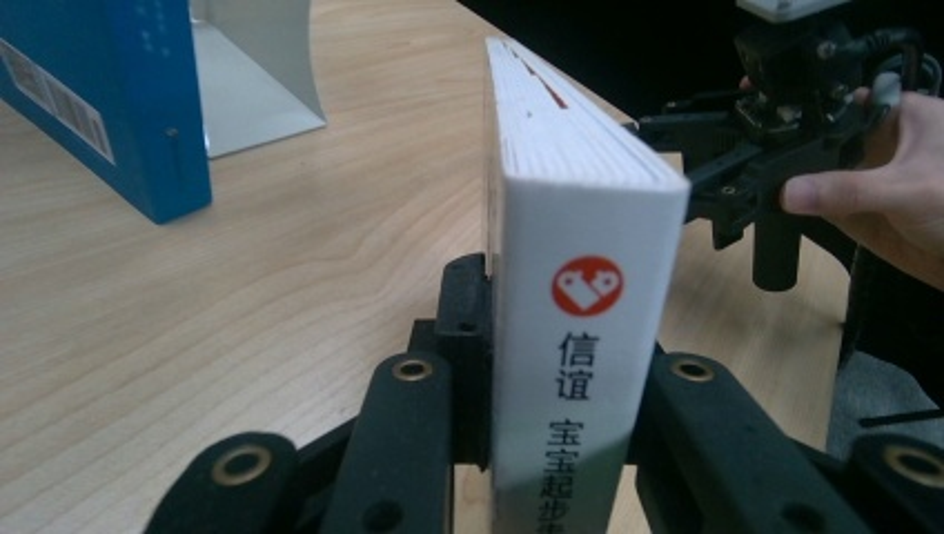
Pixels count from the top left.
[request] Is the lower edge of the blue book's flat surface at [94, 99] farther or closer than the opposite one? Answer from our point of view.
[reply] Farther
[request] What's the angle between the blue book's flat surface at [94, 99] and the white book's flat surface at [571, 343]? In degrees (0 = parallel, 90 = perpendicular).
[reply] 31°
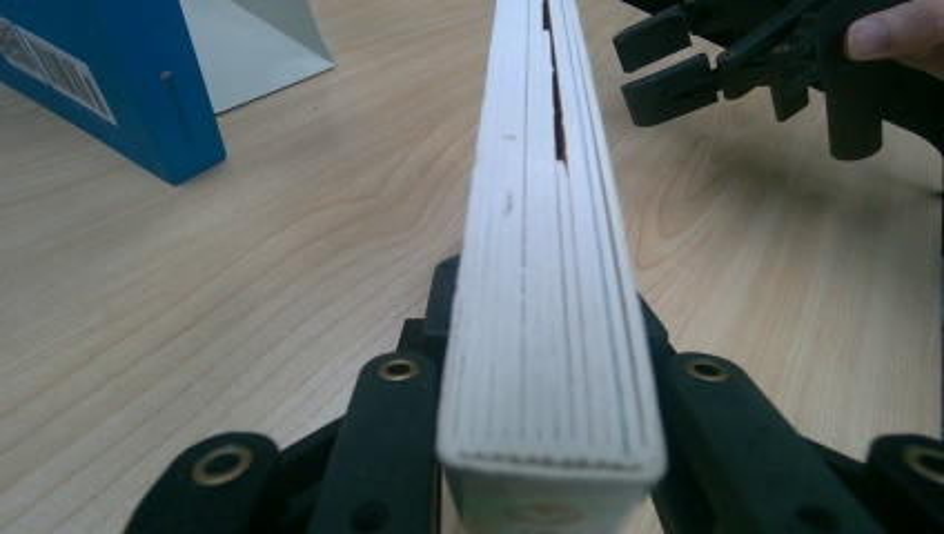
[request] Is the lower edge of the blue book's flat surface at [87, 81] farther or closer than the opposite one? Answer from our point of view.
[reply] Farther
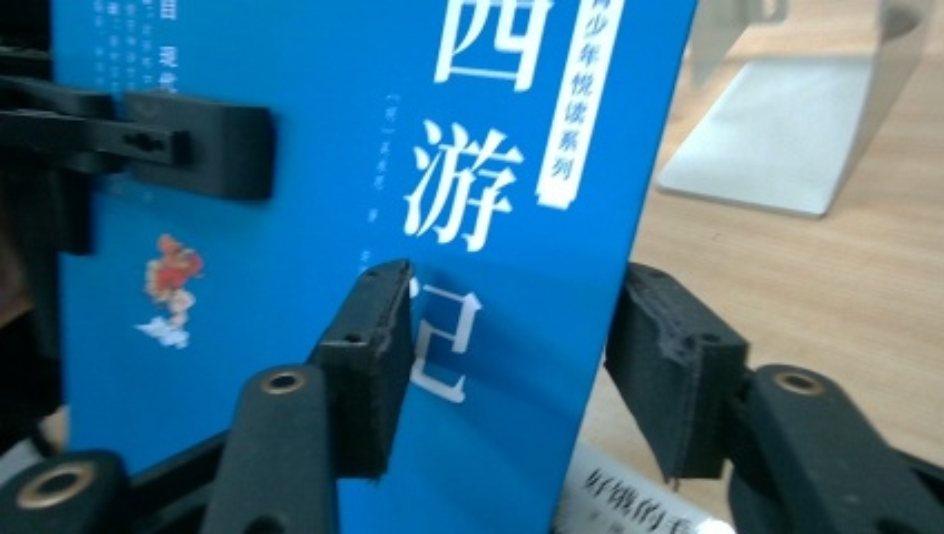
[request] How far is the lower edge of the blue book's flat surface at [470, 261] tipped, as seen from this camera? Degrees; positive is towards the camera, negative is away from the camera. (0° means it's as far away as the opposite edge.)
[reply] -7
